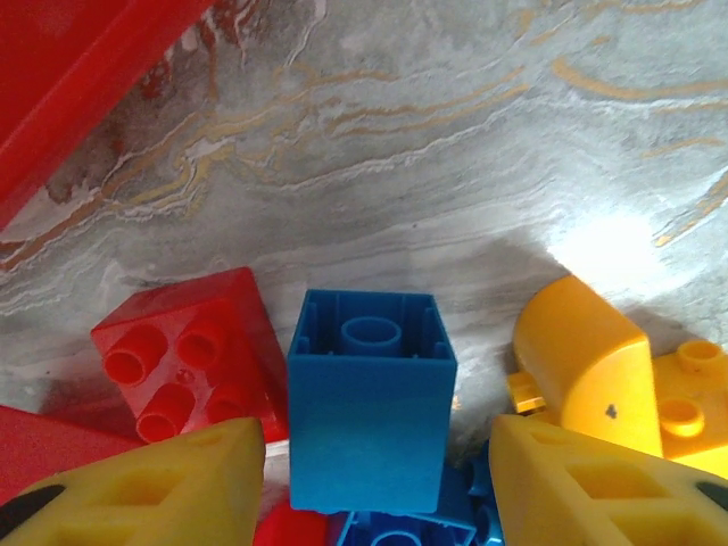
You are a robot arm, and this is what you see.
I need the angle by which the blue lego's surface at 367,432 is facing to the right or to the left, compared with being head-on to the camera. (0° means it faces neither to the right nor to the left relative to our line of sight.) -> To the right by 1 degree.
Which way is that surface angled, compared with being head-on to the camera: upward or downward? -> Downward.
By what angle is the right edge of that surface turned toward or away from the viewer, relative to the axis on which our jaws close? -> Away from the viewer by 2 degrees.
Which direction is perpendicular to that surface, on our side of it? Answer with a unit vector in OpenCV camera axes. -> [0.01, 0.28, -0.96]
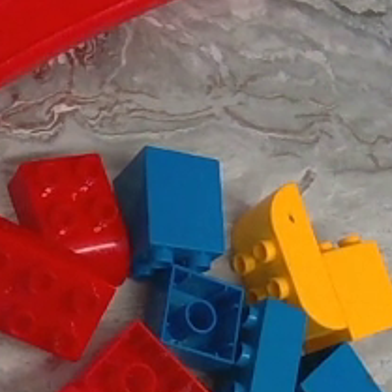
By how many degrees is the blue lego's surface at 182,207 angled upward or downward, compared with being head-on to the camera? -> Upward by 25 degrees.
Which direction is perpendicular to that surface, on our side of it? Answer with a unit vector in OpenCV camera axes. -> [0.46, -0.39, -0.80]
